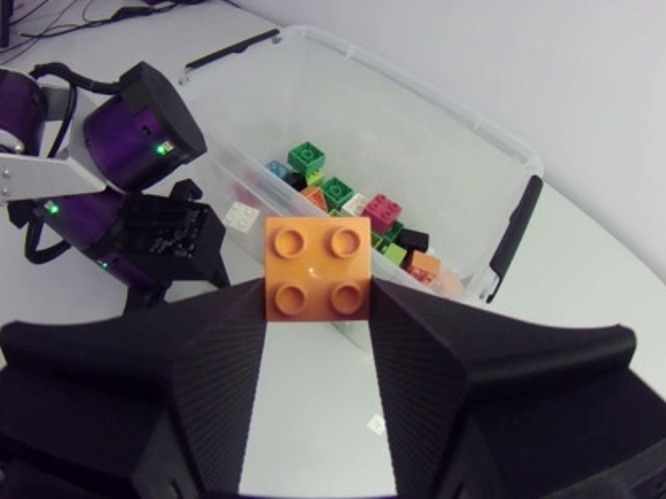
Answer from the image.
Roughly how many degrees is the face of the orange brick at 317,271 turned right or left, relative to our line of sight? Right by 2 degrees.
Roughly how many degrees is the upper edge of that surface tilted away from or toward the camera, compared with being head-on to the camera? Toward the camera by 4 degrees.
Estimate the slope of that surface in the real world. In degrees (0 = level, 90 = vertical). 32 degrees.
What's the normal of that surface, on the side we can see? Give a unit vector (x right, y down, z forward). x=0.08, y=0.01, z=-1.00
